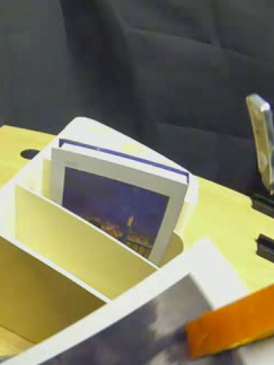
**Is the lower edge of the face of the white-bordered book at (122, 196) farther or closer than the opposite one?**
Farther

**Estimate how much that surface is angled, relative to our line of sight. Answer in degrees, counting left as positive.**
15

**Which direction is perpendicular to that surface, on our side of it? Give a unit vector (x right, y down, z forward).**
x=-0.19, y=0.39, z=-0.90

